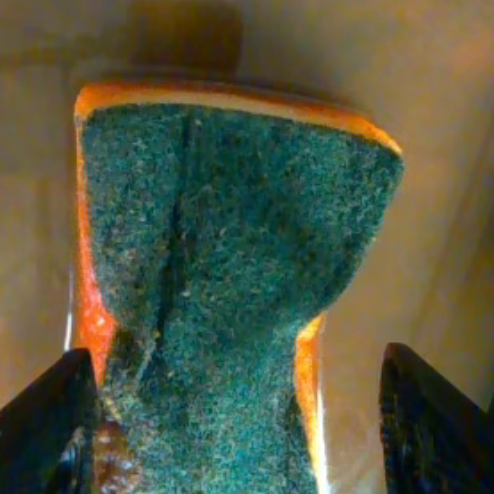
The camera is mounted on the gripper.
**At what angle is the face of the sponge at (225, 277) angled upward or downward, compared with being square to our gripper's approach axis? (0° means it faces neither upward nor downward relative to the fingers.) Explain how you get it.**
Normal (right, down, forward): (0.14, 0.37, -0.92)
Fingers: (0.00, -0.55, 0.84)
Result: Up by 11 deg

